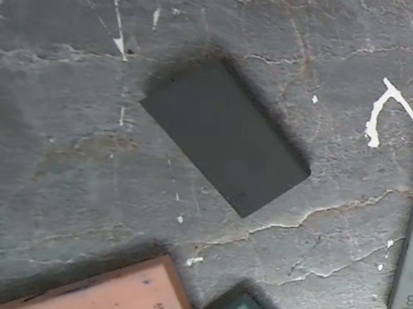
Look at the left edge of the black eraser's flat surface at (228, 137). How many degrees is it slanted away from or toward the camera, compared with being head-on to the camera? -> 8° away
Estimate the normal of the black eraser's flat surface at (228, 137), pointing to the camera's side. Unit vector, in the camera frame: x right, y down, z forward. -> (-0.16, 0.19, -0.97)
